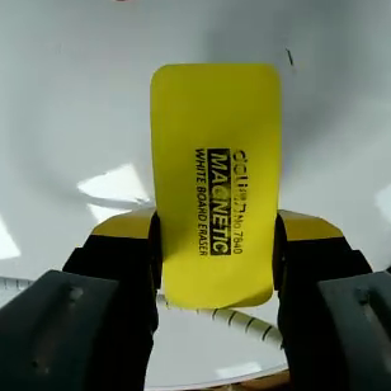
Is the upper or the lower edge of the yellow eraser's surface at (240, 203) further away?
Lower.
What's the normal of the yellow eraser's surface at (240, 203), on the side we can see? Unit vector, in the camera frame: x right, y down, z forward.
(-0.06, 0.26, -0.96)
